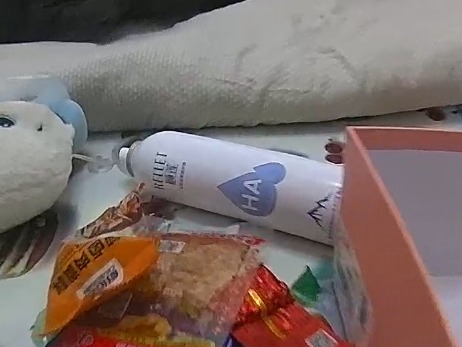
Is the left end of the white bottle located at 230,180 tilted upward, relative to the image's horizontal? Yes
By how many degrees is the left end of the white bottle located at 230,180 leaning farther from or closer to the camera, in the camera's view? 23 degrees farther
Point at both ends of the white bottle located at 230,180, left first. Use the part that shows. 119,154 and 340,210
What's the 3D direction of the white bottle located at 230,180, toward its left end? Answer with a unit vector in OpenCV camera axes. [-0.90, -0.21, 0.38]
